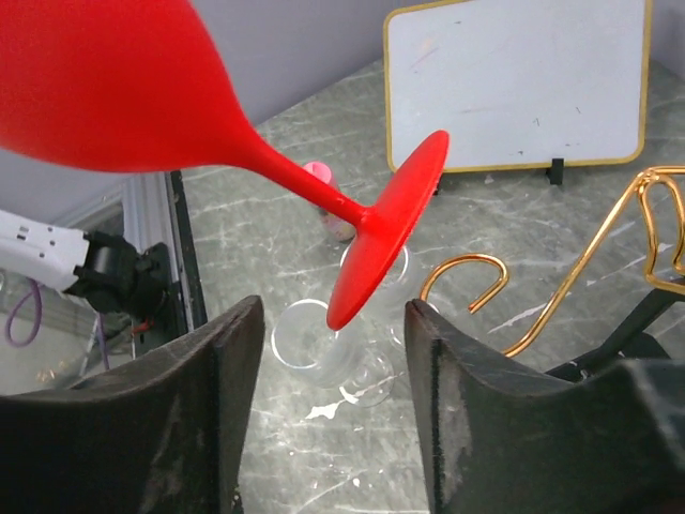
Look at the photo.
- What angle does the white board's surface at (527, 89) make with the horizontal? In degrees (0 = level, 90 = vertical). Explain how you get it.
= Normal (right, down, forward): (-0.35, 0.16, -0.92)
Up: (-0.32, -0.43, -0.84)
Result: 35°.
